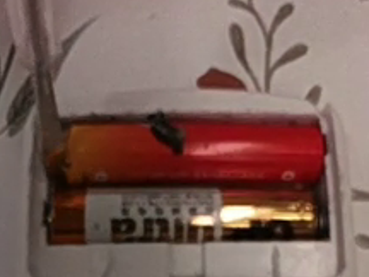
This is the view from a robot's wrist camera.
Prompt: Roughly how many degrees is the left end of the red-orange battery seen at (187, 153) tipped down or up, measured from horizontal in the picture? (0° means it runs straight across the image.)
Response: 1 degree up.

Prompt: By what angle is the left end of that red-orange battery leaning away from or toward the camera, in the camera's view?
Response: 1 degree toward the camera.

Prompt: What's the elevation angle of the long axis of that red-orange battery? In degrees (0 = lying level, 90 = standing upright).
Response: 9 degrees.

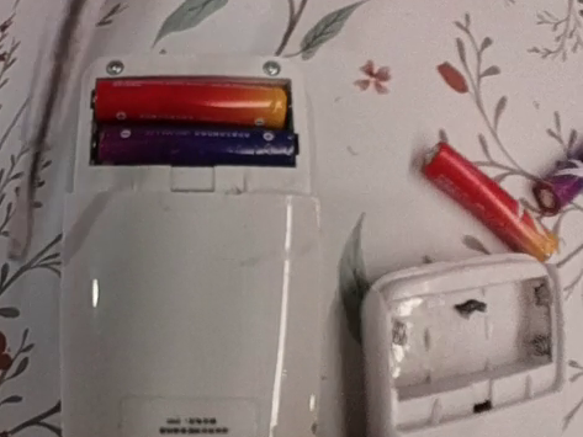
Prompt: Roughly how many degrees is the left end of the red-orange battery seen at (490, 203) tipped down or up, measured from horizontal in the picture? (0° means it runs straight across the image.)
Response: 39 degrees up.

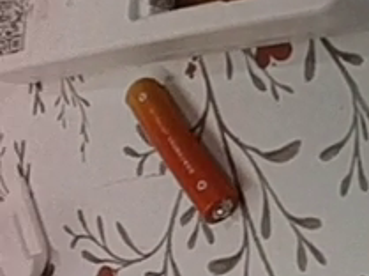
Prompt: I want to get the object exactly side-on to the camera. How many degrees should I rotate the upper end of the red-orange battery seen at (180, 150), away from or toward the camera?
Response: Turn it 33 degrees toward the camera.

